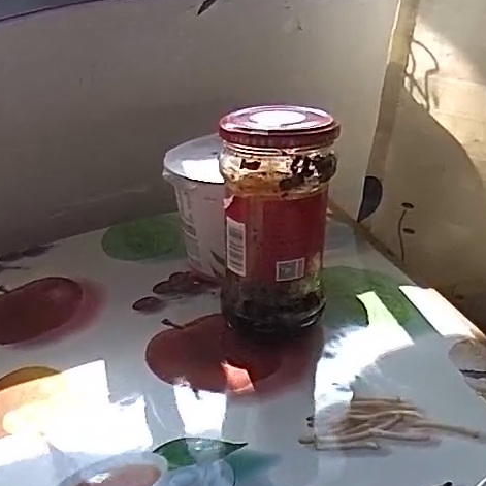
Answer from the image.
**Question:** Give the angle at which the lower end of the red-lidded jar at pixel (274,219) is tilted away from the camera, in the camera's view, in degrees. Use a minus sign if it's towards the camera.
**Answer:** 23

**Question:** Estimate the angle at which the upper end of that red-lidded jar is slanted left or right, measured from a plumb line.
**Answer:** 0 deg

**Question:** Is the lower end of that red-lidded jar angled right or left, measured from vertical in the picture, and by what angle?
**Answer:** 2 deg left

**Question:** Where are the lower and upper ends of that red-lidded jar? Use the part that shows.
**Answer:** (271,335) and (280,104)

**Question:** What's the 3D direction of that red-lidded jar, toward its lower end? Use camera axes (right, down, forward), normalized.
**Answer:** [0.02, 0.91, 0.41]

